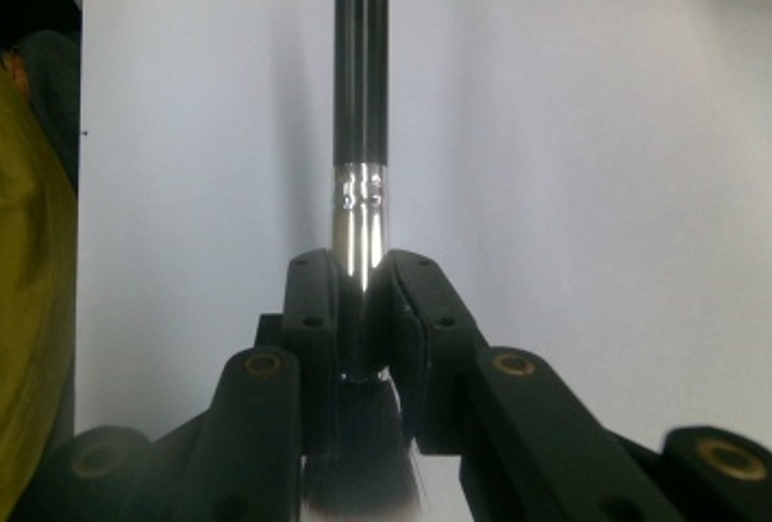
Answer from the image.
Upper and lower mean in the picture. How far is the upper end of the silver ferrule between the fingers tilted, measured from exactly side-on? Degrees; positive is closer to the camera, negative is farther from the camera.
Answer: 7
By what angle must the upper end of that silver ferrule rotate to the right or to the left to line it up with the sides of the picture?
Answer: turn it to the left by 5°
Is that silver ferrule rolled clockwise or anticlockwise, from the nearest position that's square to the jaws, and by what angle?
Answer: clockwise by 4°
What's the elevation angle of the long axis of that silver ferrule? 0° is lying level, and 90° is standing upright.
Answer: 23°
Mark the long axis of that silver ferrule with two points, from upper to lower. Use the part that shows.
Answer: (x=367, y=163) and (x=356, y=289)
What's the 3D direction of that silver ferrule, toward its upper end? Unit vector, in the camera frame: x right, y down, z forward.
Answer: [0.10, -0.98, -0.19]
